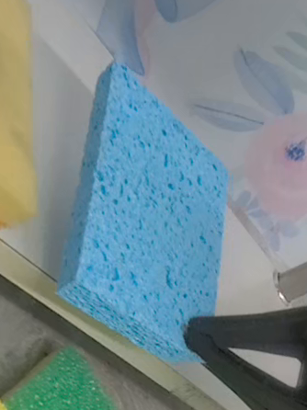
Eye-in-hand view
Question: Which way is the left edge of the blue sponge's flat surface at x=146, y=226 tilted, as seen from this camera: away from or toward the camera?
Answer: toward

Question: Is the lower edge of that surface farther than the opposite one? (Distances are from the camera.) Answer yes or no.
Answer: no

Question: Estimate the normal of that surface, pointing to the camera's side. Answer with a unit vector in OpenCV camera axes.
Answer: (0.67, -0.40, -0.63)

